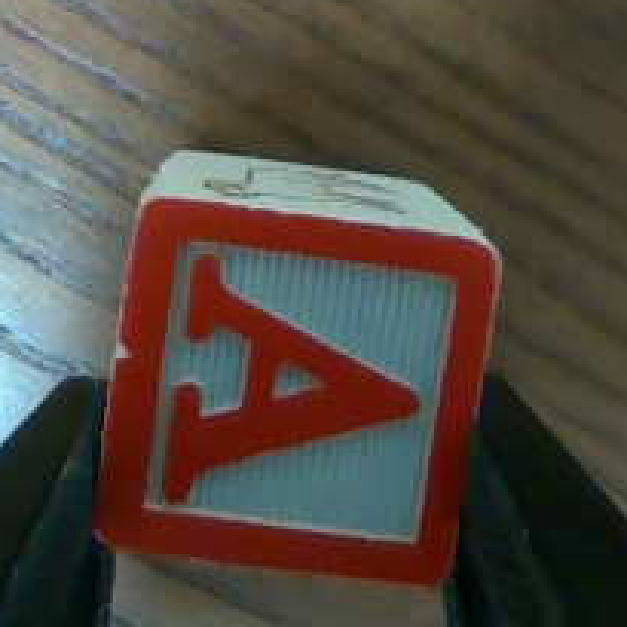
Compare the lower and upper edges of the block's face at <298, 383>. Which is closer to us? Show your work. Normal (right, down, forward): x=0.03, y=0.27, z=-0.96
Result: upper
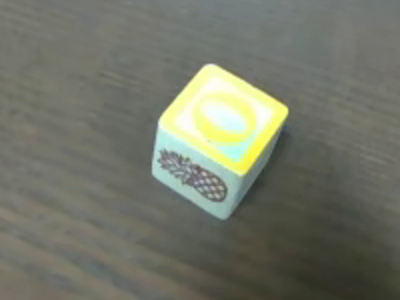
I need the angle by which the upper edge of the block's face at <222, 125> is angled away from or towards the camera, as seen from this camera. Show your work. Normal (right, down, forward): x=0.13, y=-0.50, z=-0.86
Result: away by 32°
